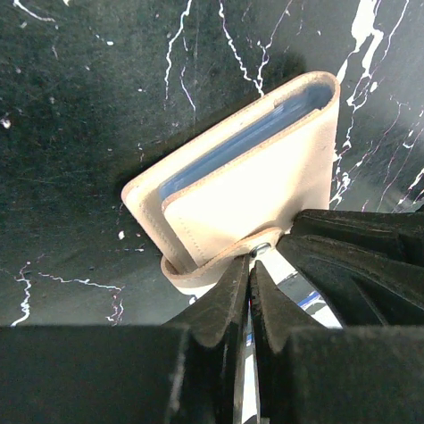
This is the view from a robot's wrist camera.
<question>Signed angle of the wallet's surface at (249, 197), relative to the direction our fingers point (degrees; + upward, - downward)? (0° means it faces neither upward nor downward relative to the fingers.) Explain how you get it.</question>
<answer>Normal (right, down, forward): [0.49, 0.68, -0.55]
Fingers: [0.08, -0.76, 0.65]
Result: -5</answer>
